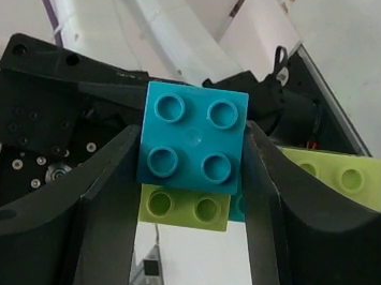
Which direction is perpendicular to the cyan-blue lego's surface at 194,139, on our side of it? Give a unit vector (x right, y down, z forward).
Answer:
x=0.03, y=-0.04, z=-1.00
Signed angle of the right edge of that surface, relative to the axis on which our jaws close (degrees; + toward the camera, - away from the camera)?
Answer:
-5
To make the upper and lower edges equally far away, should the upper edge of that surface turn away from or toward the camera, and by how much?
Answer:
Turn it toward the camera by 3°.
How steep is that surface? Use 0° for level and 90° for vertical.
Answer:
67°.
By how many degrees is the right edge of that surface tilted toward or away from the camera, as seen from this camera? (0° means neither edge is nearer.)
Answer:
Away by 2°.
